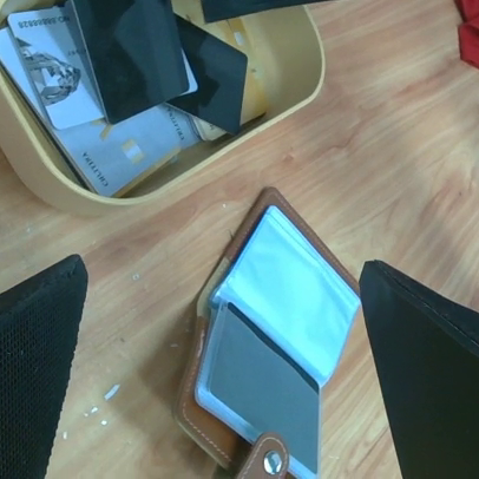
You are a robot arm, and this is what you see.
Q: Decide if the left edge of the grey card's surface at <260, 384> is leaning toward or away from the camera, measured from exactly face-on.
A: toward the camera
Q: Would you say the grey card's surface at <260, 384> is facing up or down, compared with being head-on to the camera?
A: up
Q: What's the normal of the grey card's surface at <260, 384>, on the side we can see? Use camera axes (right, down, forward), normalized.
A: x=0.76, y=-0.42, z=-0.49
